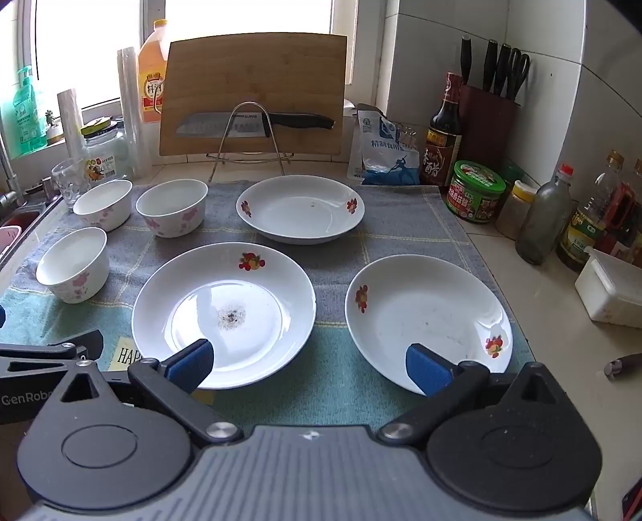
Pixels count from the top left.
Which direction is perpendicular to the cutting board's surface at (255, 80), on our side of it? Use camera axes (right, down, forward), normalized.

(0.04, 0.37, -0.93)

